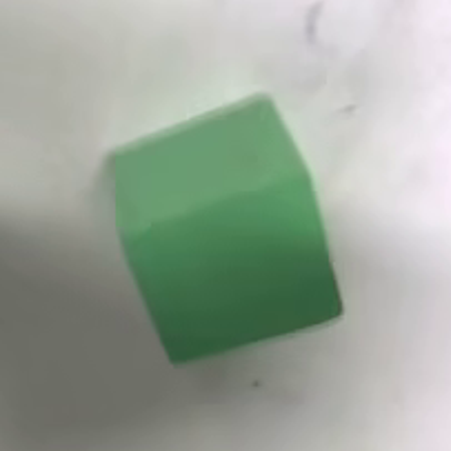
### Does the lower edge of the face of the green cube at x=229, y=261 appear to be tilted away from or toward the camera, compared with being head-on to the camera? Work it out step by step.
Normal (right, down, forward): [0.16, 0.46, -0.87]
Result: away

